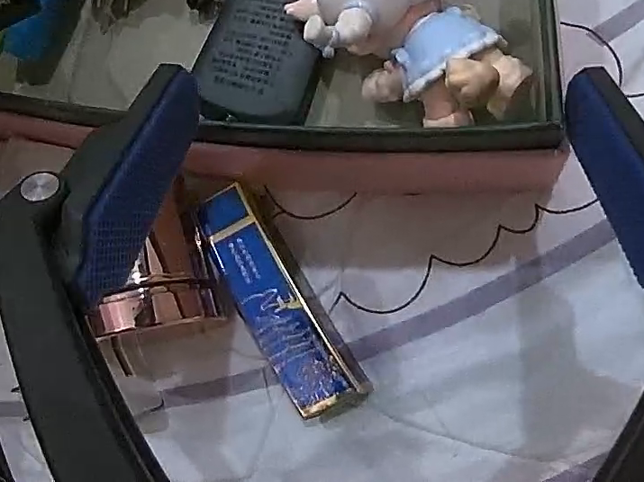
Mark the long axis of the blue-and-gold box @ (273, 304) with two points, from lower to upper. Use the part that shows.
(342, 411) and (213, 192)

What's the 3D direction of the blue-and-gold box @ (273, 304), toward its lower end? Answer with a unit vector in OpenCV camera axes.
[0.49, 0.83, -0.28]

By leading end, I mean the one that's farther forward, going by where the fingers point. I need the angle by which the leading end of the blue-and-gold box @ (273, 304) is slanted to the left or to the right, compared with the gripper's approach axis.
35 degrees to the left.

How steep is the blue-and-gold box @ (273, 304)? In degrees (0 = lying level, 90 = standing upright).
3 degrees.

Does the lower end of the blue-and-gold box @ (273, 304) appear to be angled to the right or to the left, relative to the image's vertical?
To the right.

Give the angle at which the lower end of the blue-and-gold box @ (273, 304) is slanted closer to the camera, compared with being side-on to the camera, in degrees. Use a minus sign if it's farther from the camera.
13

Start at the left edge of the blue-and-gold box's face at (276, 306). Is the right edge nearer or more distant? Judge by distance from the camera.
Nearer.

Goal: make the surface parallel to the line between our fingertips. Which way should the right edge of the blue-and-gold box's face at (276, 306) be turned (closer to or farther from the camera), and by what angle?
Turn it 11 degrees farther from the camera.

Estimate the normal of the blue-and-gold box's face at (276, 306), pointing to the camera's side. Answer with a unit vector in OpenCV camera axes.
[-0.27, -0.16, -0.95]

